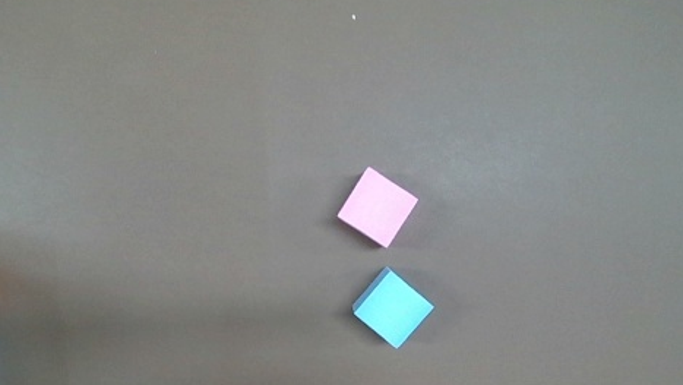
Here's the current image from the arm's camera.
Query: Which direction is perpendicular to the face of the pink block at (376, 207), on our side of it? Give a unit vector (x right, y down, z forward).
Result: (-0.06, -0.01, -1.00)
